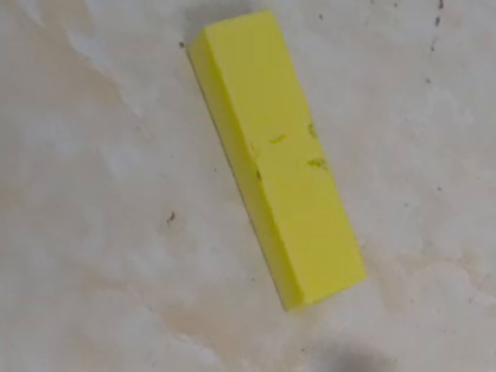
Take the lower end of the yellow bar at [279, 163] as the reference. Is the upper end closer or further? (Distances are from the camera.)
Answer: Further.
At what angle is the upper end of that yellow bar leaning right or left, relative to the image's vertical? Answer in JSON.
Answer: {"direction": "left", "degrees": 19}
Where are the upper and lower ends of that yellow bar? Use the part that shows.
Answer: [228, 14] and [325, 297]
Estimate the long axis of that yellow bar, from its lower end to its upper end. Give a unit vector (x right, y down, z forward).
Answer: [-0.37, -0.91, 0.19]
